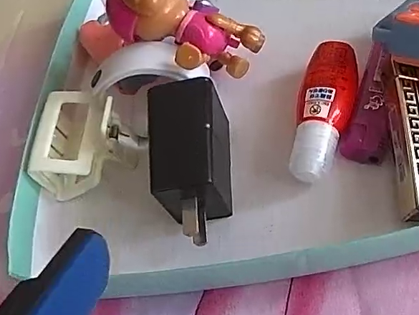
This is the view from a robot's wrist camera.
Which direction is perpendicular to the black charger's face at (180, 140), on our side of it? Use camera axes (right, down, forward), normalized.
(-0.26, -0.41, -0.88)
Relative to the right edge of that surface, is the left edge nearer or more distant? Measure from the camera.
more distant
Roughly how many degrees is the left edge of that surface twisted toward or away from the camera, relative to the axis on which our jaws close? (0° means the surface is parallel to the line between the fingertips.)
7° away
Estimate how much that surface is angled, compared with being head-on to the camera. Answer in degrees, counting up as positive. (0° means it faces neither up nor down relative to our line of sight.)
28
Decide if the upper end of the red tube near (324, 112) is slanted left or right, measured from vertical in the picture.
right
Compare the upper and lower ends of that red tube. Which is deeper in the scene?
upper
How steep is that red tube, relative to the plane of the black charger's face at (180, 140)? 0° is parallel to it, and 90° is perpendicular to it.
3°
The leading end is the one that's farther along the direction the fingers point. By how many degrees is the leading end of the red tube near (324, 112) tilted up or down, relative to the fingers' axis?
42° up
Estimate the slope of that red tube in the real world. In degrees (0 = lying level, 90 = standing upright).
6°
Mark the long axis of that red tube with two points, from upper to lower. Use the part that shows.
(341, 41) and (306, 182)
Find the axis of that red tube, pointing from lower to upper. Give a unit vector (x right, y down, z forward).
(0.33, -0.87, 0.37)
